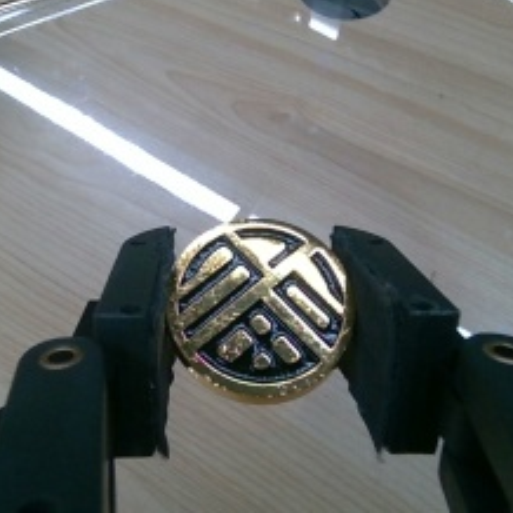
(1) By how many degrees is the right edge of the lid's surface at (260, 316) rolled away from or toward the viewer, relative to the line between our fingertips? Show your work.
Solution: Normal (right, down, forward): (-0.01, -0.41, -0.91)
Line between the fingertips: (1.00, 0.00, 0.10)
Result: 6 deg toward
